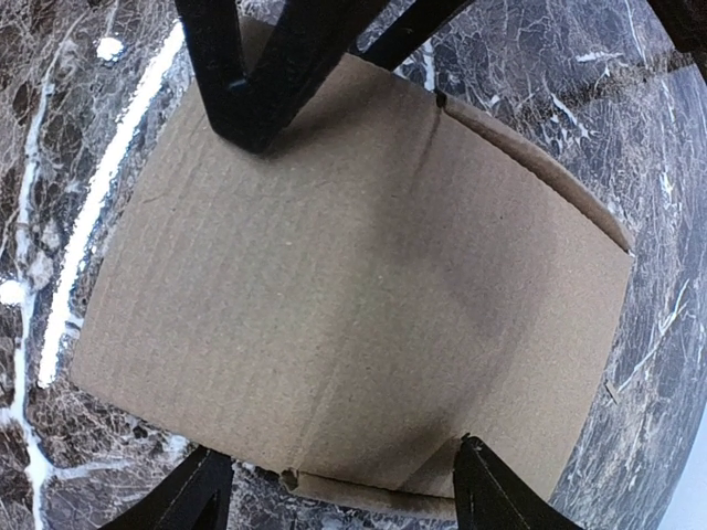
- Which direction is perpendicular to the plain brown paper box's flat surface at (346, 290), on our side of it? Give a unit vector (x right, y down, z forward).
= x=0.27, y=-0.01, z=-0.96
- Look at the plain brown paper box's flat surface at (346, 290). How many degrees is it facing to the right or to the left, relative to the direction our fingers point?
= 16 deg to the right.
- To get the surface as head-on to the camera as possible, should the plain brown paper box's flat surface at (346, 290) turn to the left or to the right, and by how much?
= Turn it 14 deg to the left.
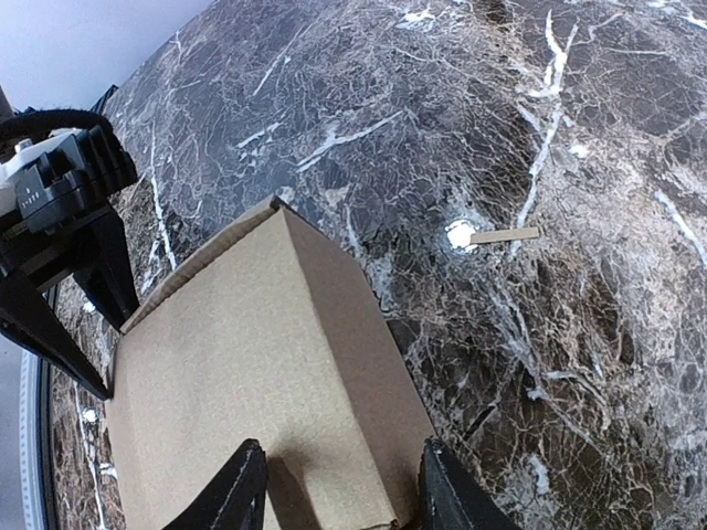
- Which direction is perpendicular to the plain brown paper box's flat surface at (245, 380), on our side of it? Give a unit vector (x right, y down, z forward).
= x=-0.51, y=-0.32, z=-0.80
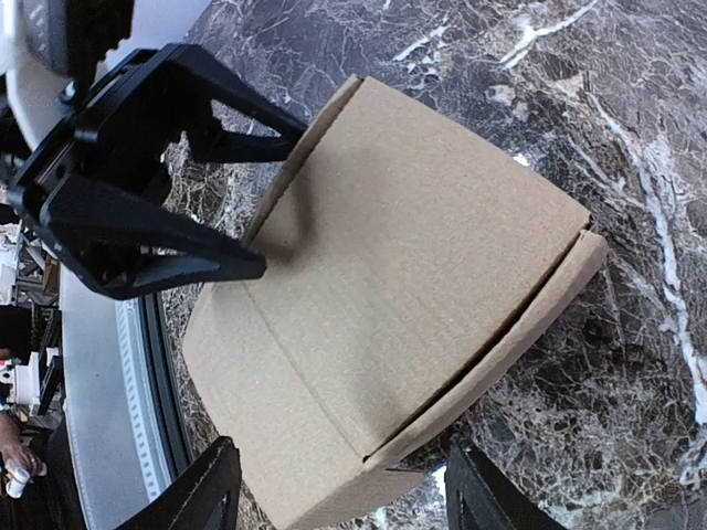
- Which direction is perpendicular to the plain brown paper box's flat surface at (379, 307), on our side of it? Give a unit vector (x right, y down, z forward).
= x=-0.55, y=-0.18, z=-0.82
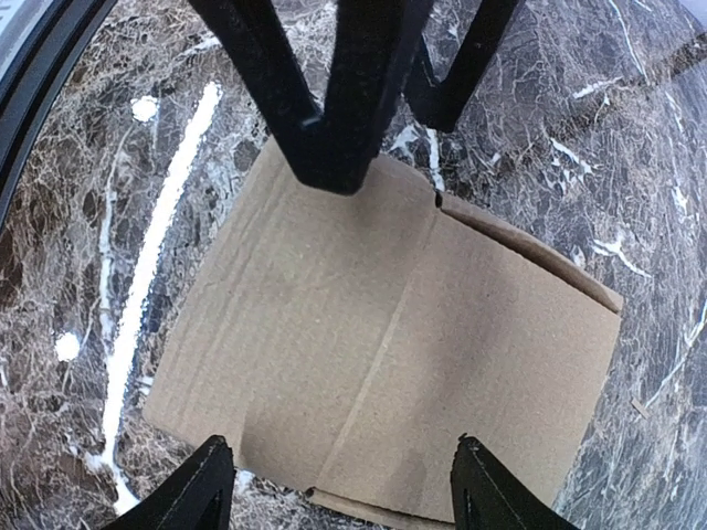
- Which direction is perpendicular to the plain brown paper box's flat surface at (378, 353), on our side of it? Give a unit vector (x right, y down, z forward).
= x=0.17, y=-0.11, z=-0.98
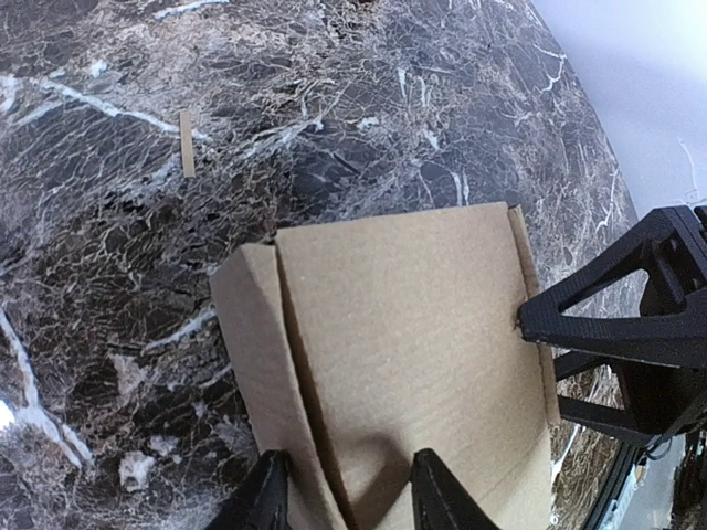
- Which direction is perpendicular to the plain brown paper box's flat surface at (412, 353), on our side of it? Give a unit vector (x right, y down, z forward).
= x=0.57, y=-0.18, z=-0.80
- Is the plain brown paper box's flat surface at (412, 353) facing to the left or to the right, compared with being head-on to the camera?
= To the right.
